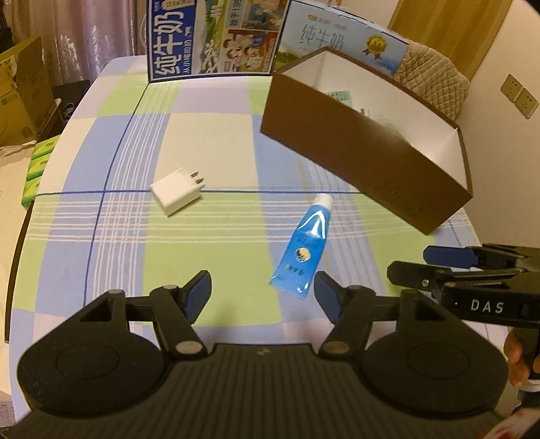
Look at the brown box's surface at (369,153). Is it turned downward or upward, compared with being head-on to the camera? Downward.
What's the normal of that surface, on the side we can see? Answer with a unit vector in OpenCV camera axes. [-0.50, 0.69, -0.53]
